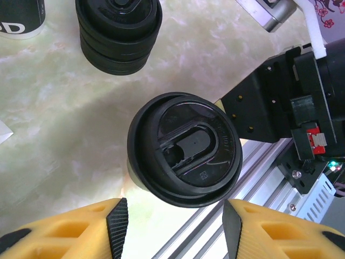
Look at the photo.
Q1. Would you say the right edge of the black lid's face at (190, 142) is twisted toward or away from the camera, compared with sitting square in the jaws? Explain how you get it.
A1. Normal (right, down, forward): (0.35, -0.31, -0.89)
Line between the fingertips: (1.00, 0.01, -0.02)
Result: away

